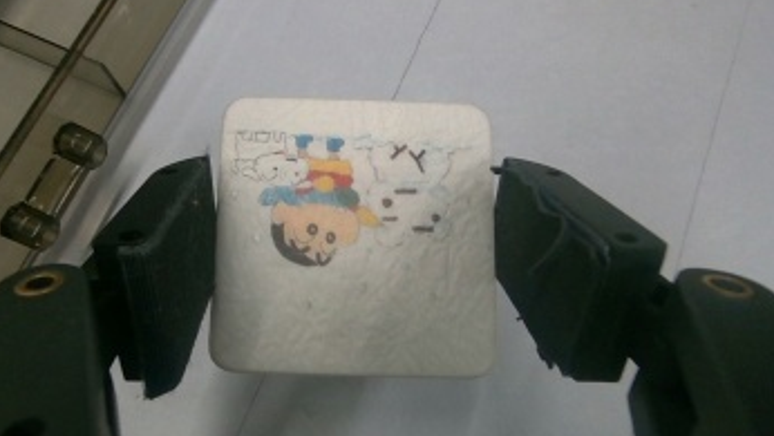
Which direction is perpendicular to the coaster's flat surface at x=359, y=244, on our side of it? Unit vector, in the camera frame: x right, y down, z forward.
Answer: (0.13, -0.22, -0.97)
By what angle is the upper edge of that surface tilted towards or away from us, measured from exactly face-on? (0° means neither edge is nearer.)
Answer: away by 9 deg
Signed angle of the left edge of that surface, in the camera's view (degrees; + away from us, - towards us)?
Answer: -5
